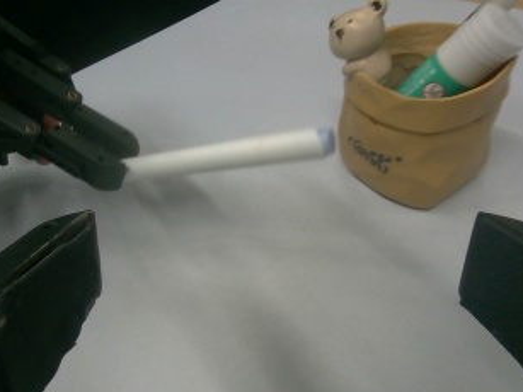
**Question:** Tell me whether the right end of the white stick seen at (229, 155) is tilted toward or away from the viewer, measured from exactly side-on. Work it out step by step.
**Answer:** Ends: right (334, 140); left (123, 171)
Axis, left to right (right, down, forward): x=0.88, y=-0.07, z=-0.46
Result: Toward the viewer.

